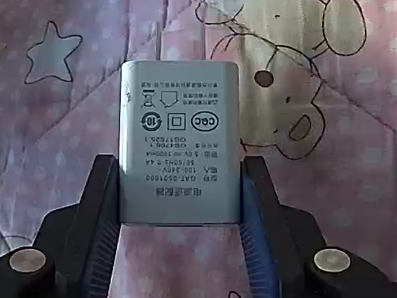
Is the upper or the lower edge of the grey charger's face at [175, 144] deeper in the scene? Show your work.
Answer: Normal (right, down, forward): [0.02, -0.15, -0.99]
Result: upper
